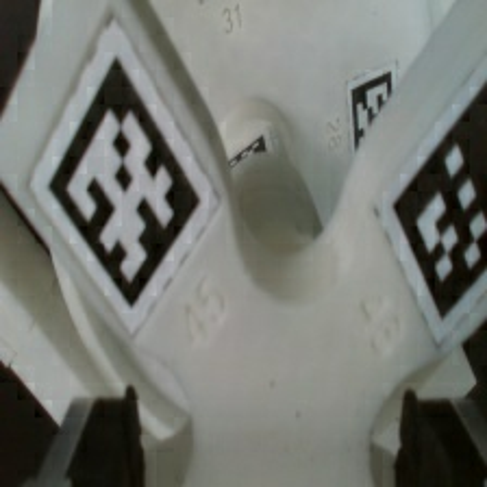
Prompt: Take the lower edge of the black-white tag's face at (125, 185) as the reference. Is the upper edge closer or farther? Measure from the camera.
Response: Closer

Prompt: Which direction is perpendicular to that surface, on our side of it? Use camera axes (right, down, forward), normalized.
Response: (0.02, 0.43, -0.90)

